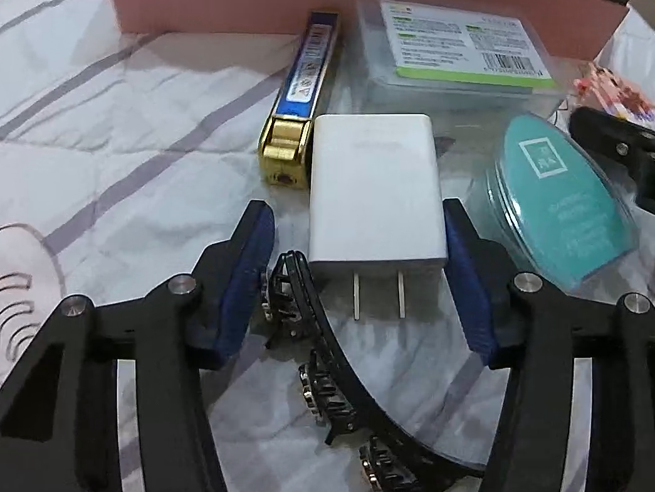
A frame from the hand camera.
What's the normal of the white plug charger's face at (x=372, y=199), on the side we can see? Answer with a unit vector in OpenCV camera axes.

x=-0.04, y=-0.30, z=-0.95

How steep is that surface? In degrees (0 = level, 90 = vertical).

10°

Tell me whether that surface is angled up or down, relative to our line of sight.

up

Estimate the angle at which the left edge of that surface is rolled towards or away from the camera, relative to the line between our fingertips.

0°

